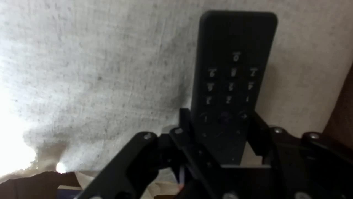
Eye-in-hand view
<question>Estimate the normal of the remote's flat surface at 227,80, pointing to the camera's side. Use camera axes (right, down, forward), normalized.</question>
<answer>x=0.08, y=0.44, z=-0.89</answer>
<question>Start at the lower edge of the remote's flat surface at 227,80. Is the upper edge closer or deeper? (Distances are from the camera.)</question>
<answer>closer</answer>
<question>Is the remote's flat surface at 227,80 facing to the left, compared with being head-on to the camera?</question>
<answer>no</answer>
